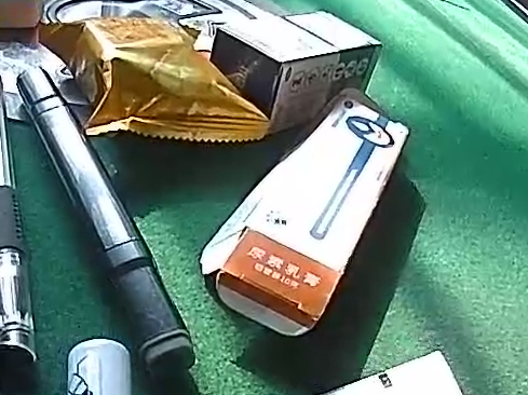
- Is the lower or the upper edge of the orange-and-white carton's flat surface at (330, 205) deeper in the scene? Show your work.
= Normal (right, down, forward): [0.26, -0.78, -0.58]
Result: upper
